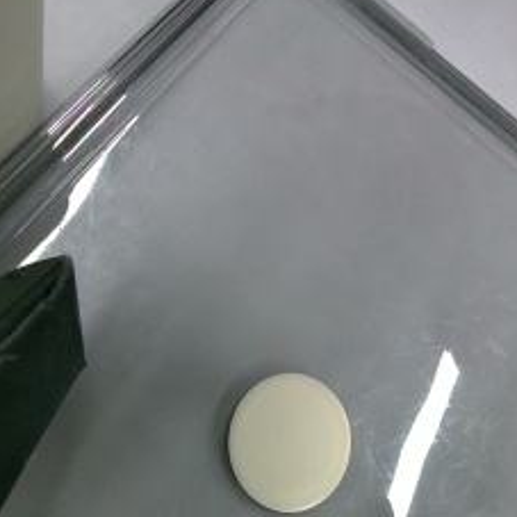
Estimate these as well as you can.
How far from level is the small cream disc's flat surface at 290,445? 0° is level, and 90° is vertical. 1 degree
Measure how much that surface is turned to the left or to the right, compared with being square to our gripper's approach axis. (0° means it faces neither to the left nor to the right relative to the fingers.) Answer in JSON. {"direction": "right", "degrees": 24}
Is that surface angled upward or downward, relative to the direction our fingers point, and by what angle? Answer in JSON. {"direction": "up", "degrees": 34}
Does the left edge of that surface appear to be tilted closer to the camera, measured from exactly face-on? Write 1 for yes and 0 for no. 1
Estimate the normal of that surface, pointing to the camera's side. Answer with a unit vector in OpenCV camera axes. (0.34, -0.24, -0.91)
